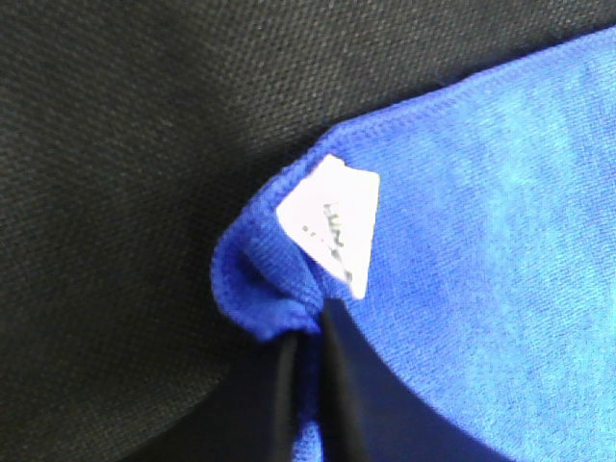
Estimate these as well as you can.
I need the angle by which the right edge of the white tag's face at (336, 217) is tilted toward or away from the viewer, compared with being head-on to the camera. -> Away by 27°
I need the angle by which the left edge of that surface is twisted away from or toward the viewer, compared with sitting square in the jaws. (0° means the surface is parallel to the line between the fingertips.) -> Toward by 22°
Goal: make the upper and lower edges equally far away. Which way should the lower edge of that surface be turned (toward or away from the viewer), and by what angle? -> Turn it toward the viewer by 3°
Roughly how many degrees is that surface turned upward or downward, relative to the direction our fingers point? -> Up by 19°
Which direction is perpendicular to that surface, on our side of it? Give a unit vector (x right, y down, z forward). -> (0.40, 0.07, -0.91)
